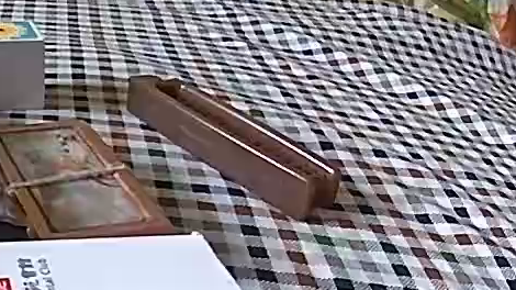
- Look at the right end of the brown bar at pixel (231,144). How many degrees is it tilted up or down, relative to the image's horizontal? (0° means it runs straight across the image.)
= 31 degrees down
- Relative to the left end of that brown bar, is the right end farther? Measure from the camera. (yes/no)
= No
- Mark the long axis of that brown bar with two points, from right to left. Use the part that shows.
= (332,207) and (126,86)
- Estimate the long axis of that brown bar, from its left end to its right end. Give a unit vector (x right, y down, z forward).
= [0.74, 0.39, -0.55]
